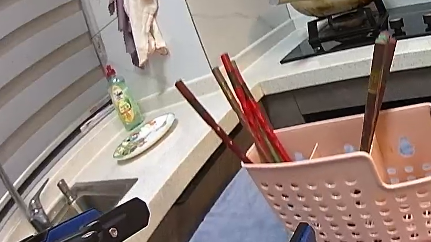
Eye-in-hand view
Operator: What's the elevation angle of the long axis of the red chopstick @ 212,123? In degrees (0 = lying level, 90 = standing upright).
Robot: 75 degrees.
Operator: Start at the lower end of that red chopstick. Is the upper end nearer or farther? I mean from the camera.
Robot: Nearer.
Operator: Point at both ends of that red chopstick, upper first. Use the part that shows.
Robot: 177,81 and 249,165
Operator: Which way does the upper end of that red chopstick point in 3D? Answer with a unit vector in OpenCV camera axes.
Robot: x=-0.67, y=-0.73, z=-0.17
